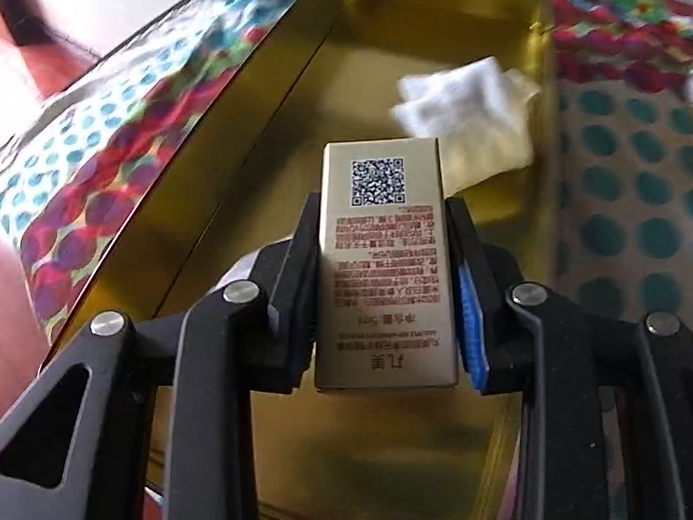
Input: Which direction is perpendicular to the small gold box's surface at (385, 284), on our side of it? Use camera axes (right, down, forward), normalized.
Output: x=-0.09, y=-0.30, z=-0.95
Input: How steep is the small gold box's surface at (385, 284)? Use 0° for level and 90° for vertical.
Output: 9°.
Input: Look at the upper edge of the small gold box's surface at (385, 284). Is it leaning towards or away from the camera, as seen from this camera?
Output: Away.
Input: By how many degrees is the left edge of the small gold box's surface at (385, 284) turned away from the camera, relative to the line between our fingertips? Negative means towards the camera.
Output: 2
